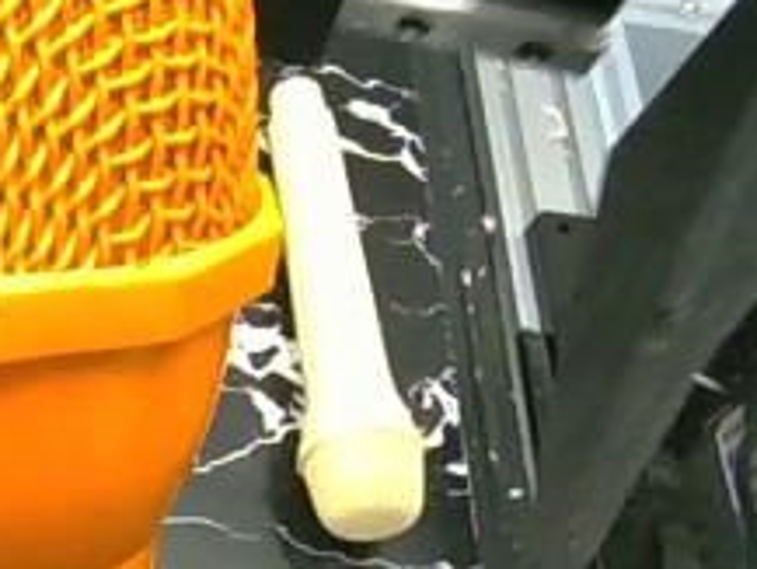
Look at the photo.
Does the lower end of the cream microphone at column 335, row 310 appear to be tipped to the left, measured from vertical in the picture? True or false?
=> false
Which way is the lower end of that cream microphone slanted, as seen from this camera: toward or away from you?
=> toward
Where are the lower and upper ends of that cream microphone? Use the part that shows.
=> column 376, row 540 and column 294, row 77
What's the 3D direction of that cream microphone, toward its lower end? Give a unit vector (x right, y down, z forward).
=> [0.16, 0.74, -0.65]
